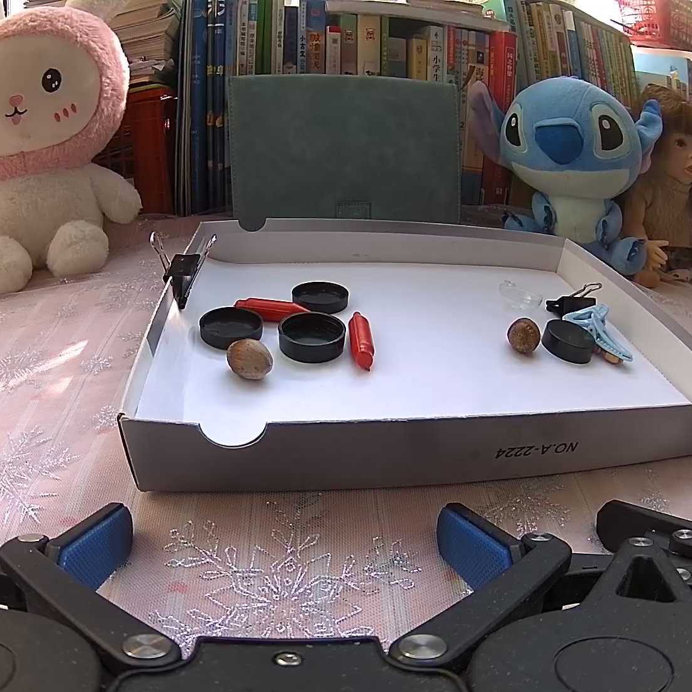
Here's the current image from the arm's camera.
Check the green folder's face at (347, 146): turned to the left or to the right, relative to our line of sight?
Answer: To the right.
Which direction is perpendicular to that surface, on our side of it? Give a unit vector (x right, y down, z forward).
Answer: x=0.19, y=0.29, z=-0.94
